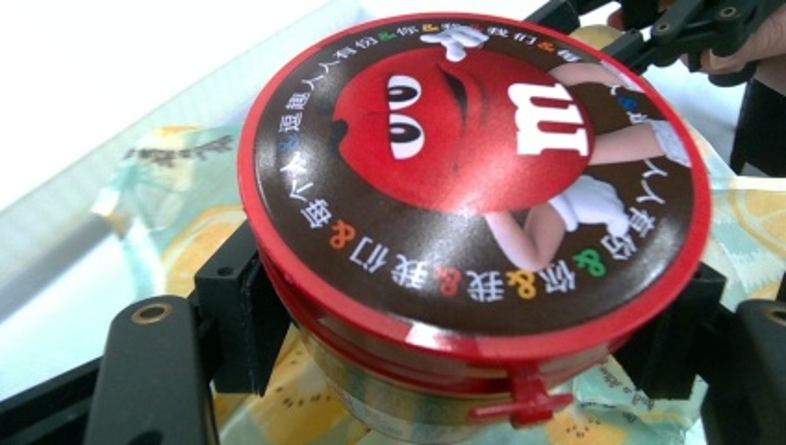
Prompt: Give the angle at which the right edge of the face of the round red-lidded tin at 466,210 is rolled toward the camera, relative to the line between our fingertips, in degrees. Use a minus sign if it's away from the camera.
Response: -1

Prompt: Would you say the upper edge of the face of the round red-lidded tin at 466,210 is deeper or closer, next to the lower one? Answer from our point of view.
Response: deeper

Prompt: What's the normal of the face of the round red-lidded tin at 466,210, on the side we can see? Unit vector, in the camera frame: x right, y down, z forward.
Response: [0.02, -0.54, -0.84]

